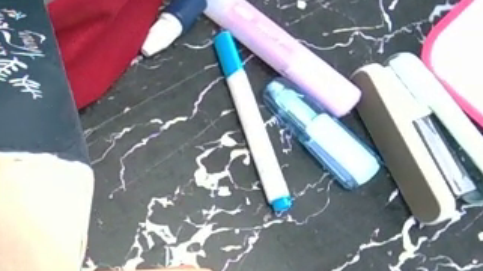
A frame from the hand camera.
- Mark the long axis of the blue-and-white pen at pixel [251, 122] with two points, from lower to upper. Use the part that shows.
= [283, 212] and [219, 31]
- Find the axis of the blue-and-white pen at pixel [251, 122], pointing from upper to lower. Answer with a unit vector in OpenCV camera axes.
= [0.32, 0.90, -0.30]
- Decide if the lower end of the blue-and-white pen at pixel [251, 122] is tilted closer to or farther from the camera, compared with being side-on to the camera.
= closer
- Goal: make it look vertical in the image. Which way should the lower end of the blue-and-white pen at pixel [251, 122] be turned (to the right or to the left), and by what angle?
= turn it 19° left
